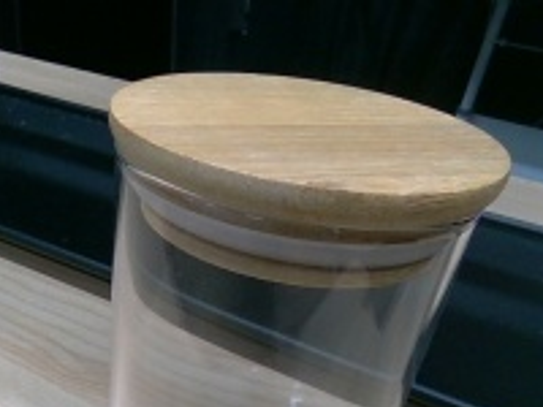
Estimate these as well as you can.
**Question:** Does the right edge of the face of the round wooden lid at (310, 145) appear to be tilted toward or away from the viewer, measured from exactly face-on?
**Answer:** away from the viewer

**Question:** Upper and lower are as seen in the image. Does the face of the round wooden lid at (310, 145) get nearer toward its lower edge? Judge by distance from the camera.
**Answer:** yes

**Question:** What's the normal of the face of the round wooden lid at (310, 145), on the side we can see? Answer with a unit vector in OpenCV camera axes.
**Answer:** x=0.15, y=-0.91, z=-0.39

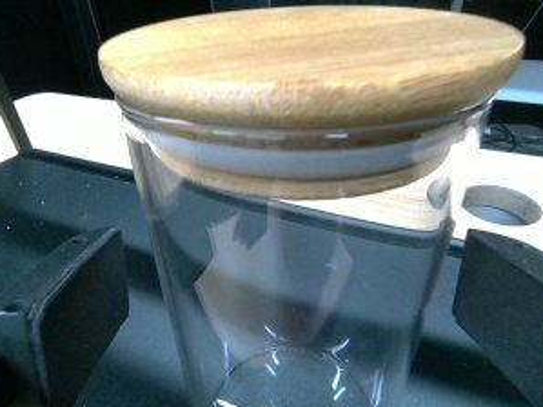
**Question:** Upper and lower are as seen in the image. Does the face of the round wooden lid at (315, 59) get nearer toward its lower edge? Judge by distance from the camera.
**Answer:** yes

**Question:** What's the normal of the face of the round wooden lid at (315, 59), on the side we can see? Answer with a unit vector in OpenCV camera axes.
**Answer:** x=-0.03, y=-0.83, z=-0.55

